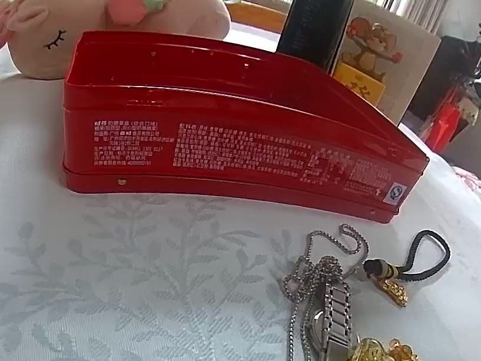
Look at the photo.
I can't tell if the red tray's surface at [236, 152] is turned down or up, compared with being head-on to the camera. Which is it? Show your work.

Normal (right, down, forward): x=0.27, y=0.53, z=-0.80
Result: down

